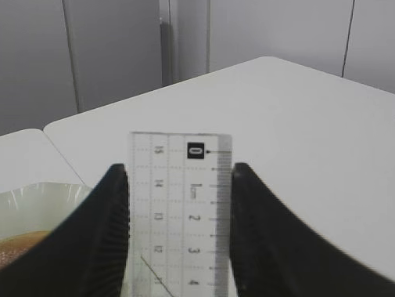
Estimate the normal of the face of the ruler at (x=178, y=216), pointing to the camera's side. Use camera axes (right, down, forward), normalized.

[-0.12, 0.22, -0.97]

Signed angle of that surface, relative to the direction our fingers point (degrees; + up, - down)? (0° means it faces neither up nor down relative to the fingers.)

20

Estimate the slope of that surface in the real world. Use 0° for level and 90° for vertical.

71 degrees

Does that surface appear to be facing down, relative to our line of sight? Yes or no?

Yes

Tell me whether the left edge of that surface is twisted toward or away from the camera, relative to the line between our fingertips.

Away from the camera

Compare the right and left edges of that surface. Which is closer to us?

The right edge

